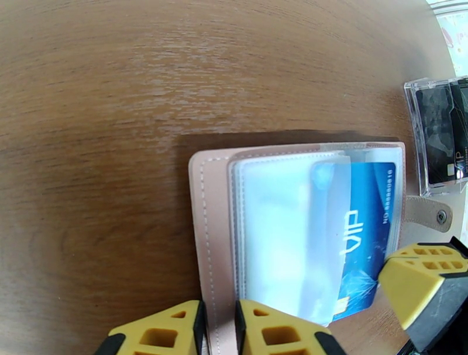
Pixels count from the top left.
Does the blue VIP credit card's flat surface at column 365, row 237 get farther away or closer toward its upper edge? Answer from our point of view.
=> closer
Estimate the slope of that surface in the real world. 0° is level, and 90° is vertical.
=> 6°
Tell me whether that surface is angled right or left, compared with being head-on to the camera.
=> right
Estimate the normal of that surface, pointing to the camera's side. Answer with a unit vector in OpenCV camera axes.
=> [0.35, 0.12, -0.93]
